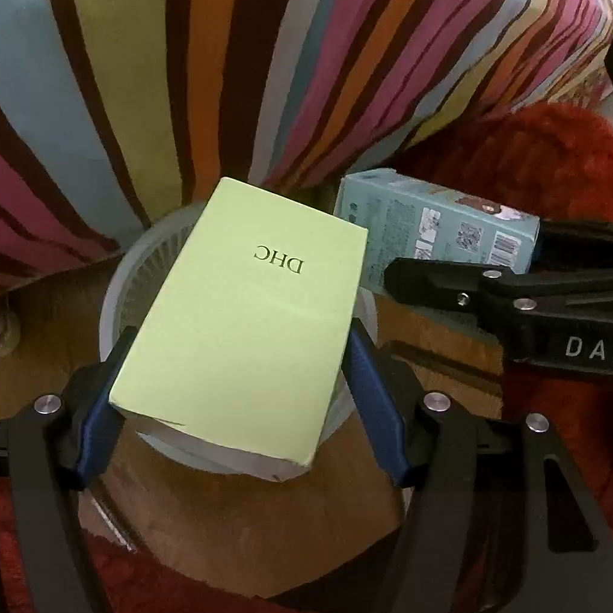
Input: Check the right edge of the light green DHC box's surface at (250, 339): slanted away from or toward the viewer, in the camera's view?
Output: Away from the viewer
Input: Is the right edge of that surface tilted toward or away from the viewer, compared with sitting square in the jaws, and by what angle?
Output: Away from the viewer by 9 degrees
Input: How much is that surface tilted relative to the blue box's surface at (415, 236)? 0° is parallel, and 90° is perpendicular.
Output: 75 degrees
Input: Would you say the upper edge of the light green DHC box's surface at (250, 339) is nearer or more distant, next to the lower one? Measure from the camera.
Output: More distant
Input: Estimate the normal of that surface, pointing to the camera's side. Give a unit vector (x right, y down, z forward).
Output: (0.32, -0.41, -0.85)
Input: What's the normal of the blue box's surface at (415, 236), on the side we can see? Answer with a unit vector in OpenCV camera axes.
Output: (-0.53, 0.45, -0.72)
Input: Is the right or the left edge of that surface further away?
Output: The left edge
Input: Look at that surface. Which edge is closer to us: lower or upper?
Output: The upper edge
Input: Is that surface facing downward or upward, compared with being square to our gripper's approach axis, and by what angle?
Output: Downward by 11 degrees
